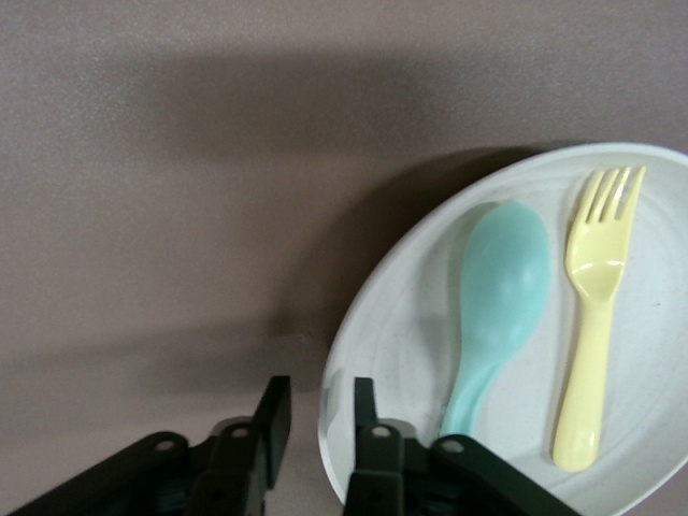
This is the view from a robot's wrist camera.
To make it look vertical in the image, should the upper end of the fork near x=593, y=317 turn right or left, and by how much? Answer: turn it 5 degrees left
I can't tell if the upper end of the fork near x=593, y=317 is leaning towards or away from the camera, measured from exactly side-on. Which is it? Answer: towards the camera
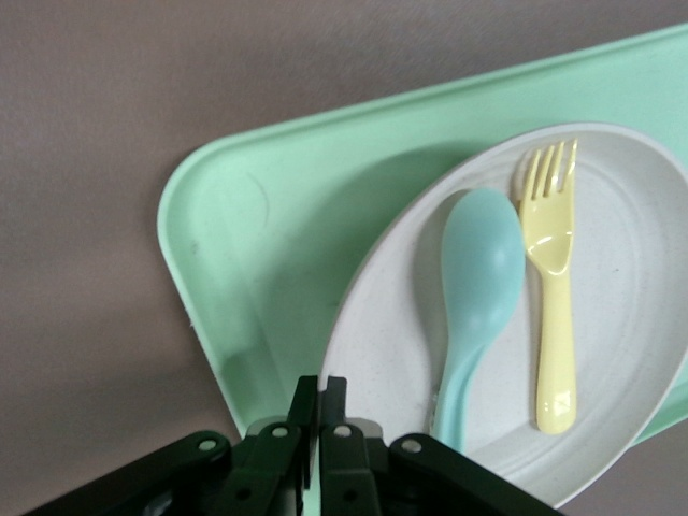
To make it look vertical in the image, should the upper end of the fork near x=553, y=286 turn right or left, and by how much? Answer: turn it 3 degrees right
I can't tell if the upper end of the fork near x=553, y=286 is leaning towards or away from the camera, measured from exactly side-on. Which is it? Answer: towards the camera
